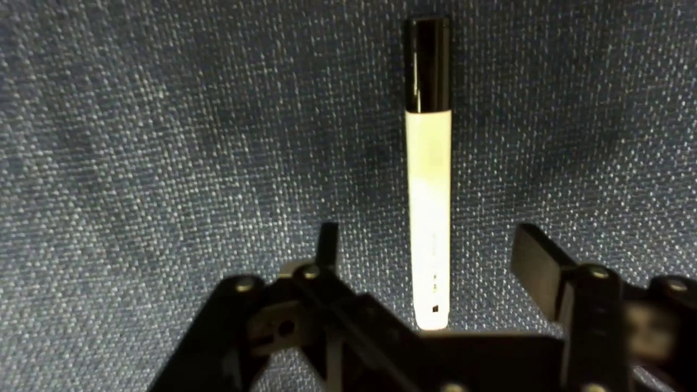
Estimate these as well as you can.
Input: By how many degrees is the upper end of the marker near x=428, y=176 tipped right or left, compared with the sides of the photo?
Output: 1° left.
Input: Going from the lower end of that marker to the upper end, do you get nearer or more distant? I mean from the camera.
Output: Nearer.
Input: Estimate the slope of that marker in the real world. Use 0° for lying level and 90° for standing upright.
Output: 1°.
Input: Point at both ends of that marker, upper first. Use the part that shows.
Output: x=425, y=16 and x=431, y=330
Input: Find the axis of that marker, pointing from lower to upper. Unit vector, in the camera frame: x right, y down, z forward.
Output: (-0.09, -0.93, -0.35)
